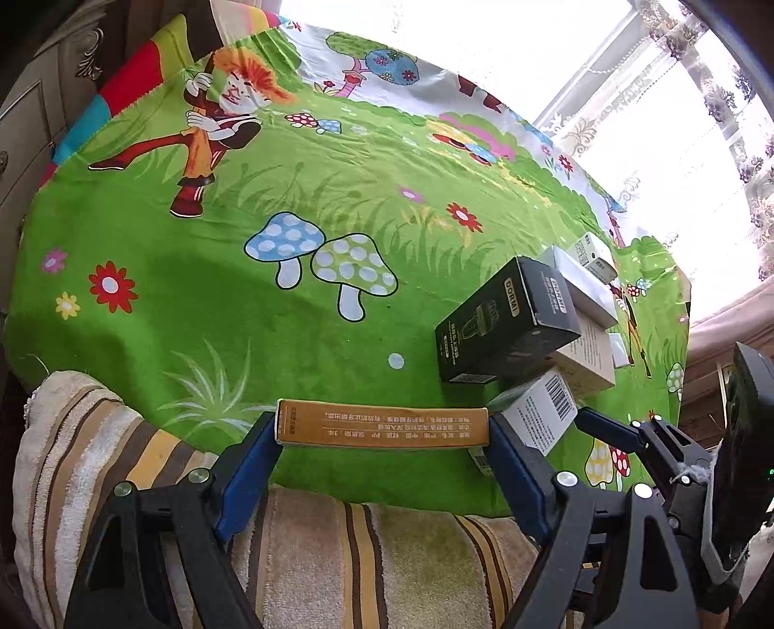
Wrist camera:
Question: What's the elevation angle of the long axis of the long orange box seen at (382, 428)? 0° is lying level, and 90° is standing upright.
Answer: 12 degrees.

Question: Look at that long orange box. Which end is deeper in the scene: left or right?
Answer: The right end.

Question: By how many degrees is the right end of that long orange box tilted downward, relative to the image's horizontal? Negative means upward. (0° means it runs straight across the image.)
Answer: 2

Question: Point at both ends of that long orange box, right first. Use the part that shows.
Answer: (489, 427) and (275, 421)

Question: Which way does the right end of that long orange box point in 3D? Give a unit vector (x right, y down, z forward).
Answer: x=0.99, y=0.08, z=0.14

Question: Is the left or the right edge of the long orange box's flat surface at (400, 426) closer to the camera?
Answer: The left edge.

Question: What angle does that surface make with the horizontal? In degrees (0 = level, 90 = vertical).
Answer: 13 degrees.

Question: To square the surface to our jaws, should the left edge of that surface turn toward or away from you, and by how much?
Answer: Turn it away from me by 7 degrees.

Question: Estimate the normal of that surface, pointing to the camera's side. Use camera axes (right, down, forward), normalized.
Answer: x=0.16, y=-0.48, z=-0.87

